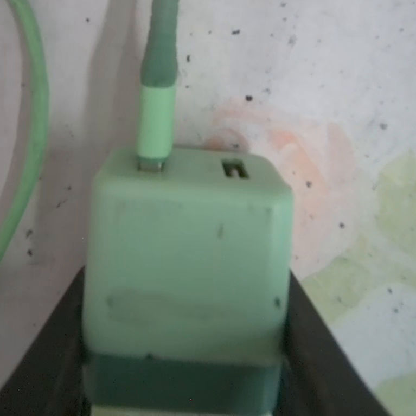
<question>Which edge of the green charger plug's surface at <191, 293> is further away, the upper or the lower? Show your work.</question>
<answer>Normal (right, down, forward): (0.08, 0.36, -0.93)
Result: lower</answer>
